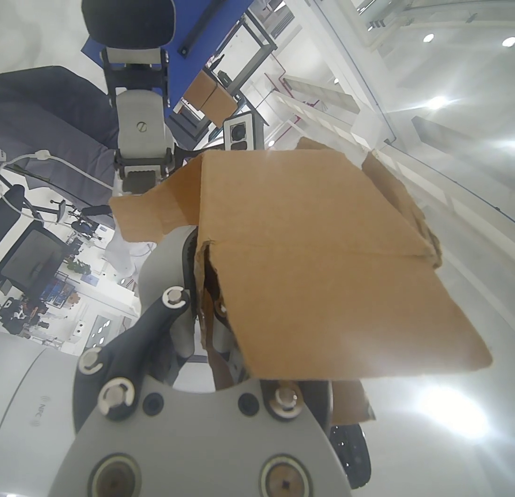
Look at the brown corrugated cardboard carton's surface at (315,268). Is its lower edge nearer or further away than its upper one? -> Nearer
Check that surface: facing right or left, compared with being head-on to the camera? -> Right
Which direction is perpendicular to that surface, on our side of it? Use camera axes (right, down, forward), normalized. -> x=0.19, y=-0.56, z=-0.81
